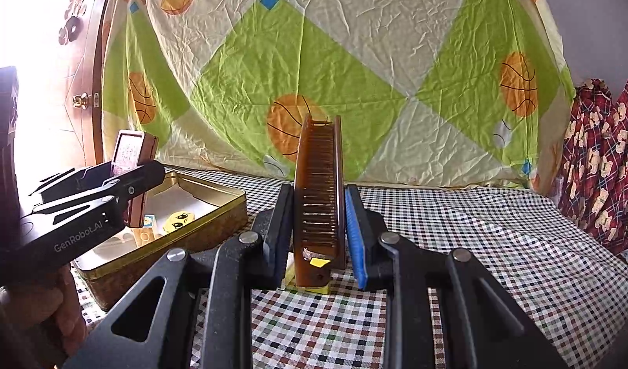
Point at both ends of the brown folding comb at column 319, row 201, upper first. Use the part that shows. column 320, row 114 and column 319, row 287
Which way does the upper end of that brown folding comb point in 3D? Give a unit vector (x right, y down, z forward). [0.02, -0.90, 0.43]
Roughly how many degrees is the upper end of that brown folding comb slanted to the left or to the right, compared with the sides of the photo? 0 degrees.
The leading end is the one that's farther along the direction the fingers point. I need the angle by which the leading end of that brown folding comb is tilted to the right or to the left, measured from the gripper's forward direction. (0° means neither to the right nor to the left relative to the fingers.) Right by 1 degree.
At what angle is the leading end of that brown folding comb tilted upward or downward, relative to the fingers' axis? Up by 37 degrees.
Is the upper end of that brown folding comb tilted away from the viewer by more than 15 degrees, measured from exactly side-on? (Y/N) Y
